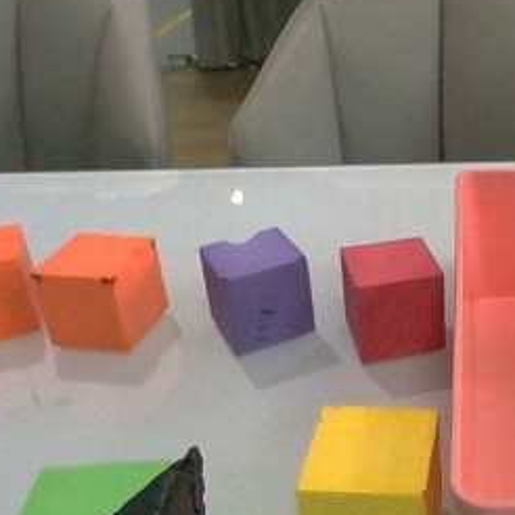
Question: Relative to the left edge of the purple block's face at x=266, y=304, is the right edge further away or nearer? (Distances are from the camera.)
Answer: Further away.

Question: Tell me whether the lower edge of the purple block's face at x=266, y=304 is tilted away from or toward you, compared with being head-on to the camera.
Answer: Away from me.

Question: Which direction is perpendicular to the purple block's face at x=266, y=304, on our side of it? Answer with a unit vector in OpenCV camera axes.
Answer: [0.32, 0.42, -0.85]

